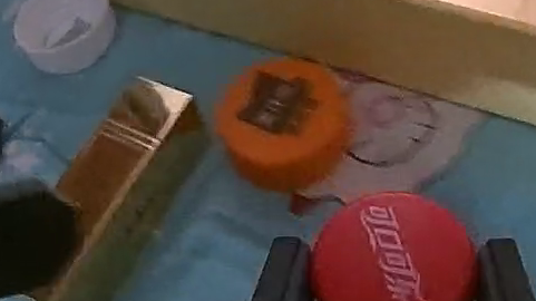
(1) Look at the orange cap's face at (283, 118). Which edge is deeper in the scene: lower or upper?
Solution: Upper
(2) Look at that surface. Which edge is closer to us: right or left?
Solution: Right
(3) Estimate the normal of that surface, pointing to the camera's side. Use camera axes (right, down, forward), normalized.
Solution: [-0.22, -0.48, -0.85]
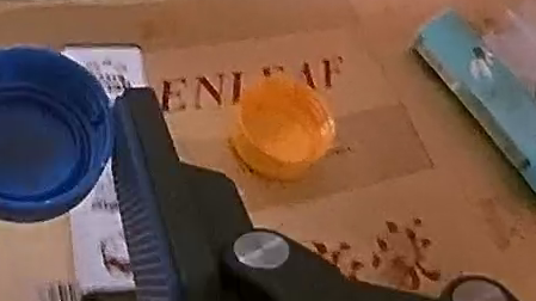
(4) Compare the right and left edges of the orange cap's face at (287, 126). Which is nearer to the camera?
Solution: Left
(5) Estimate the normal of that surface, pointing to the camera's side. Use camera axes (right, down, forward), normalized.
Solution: [0.35, -0.45, -0.82]
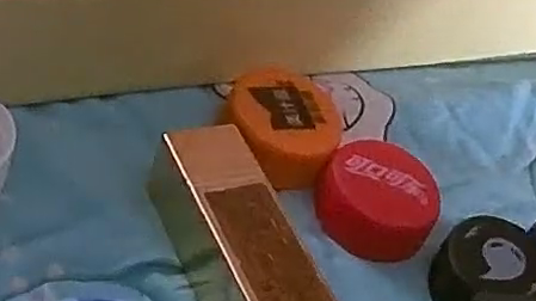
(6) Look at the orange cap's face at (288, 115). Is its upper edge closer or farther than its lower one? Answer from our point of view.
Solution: Farther
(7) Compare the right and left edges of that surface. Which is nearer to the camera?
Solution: Left
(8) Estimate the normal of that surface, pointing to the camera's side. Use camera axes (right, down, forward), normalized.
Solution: [0.34, -0.63, -0.70]
